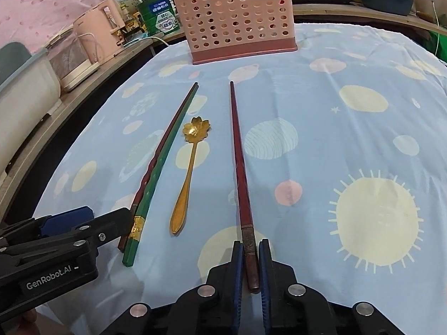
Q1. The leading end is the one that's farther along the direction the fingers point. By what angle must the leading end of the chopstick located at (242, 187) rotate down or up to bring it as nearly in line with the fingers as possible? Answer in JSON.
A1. {"turn": "down", "degrees": 39}

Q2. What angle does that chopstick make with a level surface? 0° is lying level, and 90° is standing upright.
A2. 1°

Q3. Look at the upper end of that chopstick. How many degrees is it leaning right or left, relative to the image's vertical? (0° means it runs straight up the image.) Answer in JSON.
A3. {"direction": "left", "degrees": 6}

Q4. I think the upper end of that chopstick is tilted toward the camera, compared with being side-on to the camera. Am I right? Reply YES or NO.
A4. NO

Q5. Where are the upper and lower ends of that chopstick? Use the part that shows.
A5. (231, 81) and (255, 293)

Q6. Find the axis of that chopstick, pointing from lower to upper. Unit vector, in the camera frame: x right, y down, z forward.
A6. [-0.03, -0.72, 0.69]

